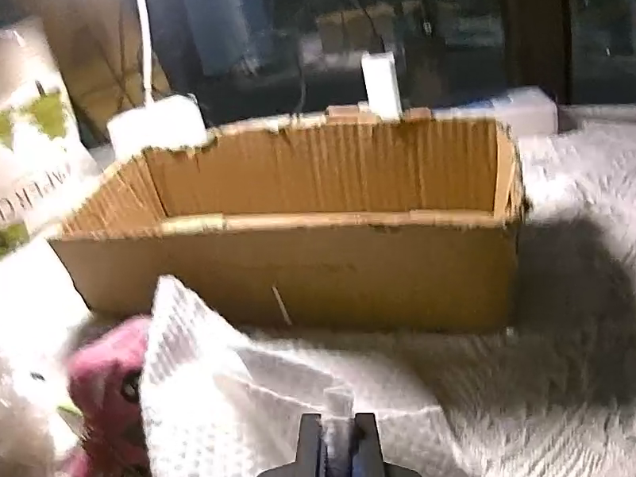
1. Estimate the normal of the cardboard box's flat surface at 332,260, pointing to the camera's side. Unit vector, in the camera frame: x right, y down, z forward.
x=-0.22, y=0.66, z=-0.72
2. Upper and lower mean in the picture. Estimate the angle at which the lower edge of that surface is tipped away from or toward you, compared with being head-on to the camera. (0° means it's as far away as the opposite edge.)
45° away.
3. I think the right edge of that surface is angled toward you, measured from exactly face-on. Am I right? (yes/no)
Yes.
